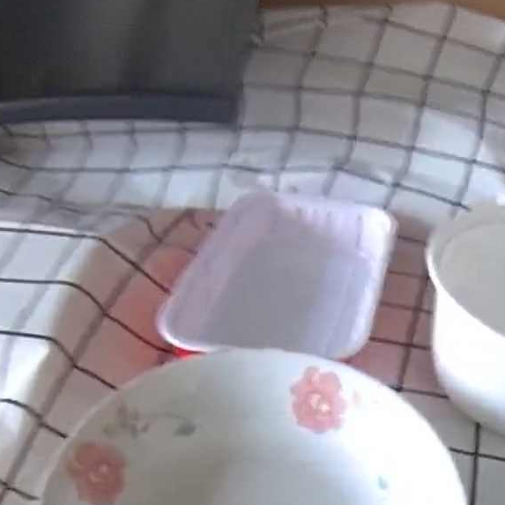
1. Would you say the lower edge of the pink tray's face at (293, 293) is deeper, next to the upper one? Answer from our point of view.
No.
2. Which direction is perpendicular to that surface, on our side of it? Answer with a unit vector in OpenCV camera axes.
x=0.01, y=-0.83, z=-0.55
